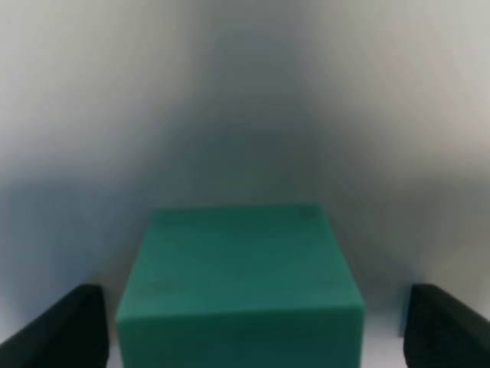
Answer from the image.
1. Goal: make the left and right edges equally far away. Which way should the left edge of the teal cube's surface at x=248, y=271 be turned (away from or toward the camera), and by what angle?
turn it toward the camera by 2°
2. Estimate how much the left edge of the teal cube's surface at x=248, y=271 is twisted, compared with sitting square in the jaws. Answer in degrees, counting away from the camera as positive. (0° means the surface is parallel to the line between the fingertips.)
0
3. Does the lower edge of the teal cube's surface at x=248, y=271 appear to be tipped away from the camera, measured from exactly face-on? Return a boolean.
false
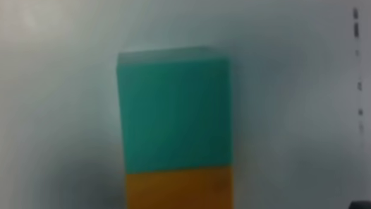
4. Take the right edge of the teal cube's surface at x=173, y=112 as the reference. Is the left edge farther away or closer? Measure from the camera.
closer
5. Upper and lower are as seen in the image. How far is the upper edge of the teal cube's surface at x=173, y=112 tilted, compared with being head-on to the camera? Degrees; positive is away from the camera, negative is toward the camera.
-12
